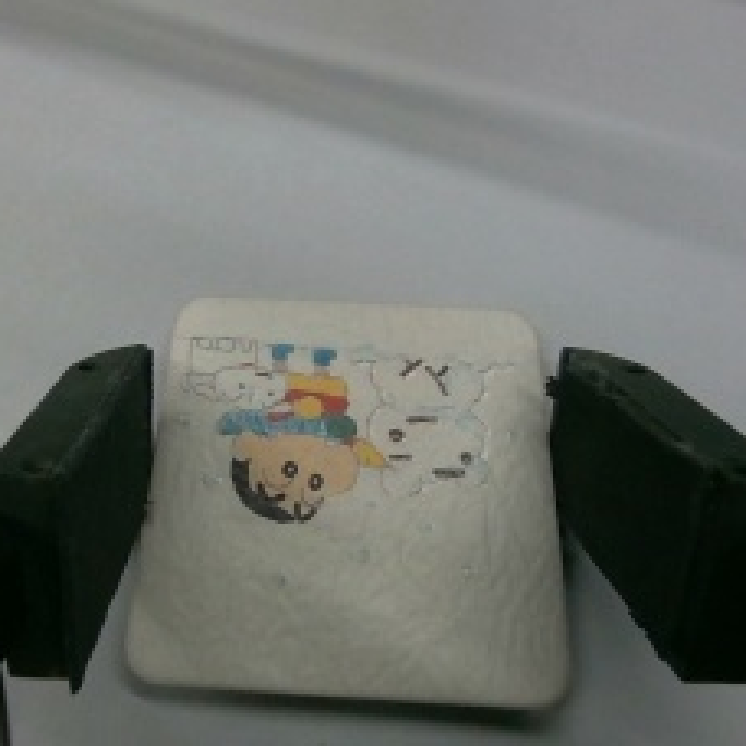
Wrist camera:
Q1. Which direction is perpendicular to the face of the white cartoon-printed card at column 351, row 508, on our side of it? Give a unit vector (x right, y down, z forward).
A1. x=0.09, y=-0.37, z=-0.92

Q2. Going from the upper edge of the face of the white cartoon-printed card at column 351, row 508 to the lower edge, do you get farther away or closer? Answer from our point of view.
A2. Closer.

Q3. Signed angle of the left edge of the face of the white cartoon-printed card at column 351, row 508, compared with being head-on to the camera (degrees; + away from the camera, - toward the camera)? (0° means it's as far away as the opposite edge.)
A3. -4

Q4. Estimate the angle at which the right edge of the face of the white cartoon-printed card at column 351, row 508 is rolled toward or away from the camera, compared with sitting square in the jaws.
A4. Toward by 1 deg.

